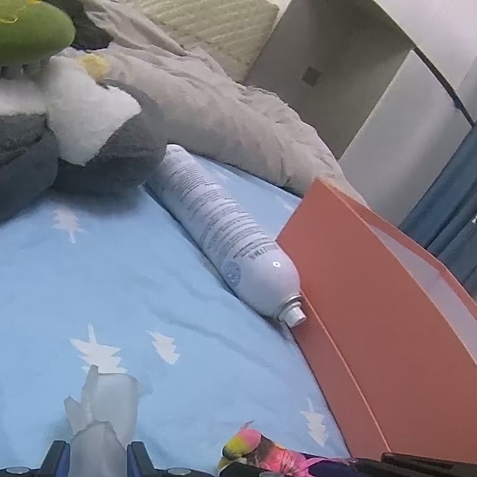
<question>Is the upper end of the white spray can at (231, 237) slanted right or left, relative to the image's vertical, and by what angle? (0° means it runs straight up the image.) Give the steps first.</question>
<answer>Ends: upper (156, 155); lower (298, 324)
Result: 40 deg left.</answer>
